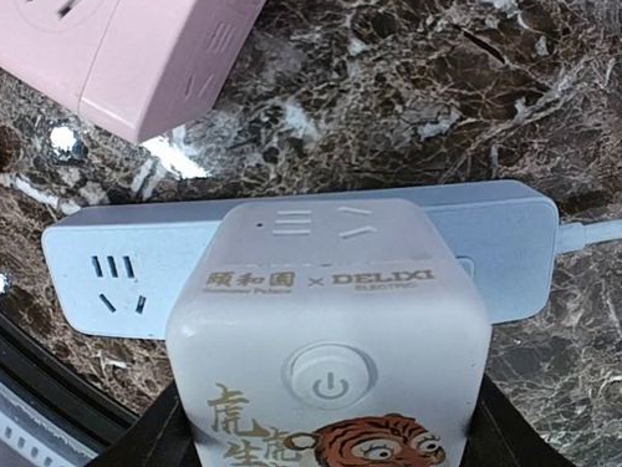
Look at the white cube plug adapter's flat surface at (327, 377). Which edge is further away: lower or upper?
the lower edge

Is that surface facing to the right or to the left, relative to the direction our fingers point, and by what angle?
2 deg to the right

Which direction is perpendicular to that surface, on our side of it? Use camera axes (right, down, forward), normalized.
x=-0.02, y=0.35, z=-0.93

